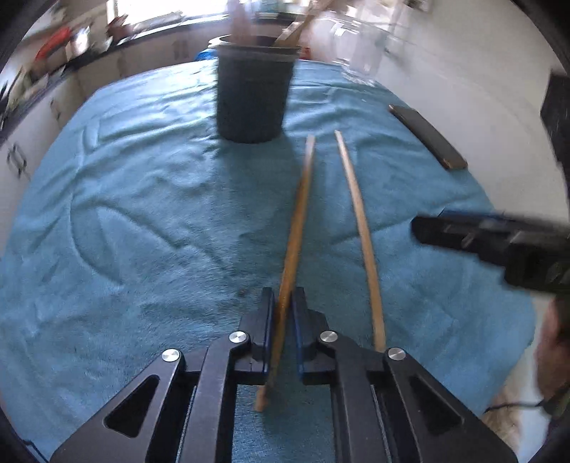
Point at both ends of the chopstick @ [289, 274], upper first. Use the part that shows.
[311, 134] and [264, 412]
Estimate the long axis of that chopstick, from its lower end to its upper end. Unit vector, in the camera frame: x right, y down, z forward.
[0.16, -0.82, 0.55]
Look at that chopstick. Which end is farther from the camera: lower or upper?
The upper end
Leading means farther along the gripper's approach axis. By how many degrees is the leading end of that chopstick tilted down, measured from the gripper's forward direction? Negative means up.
-43
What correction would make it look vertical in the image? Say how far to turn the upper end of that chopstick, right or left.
Turn it left by 10°
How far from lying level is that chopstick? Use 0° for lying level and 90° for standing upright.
1°
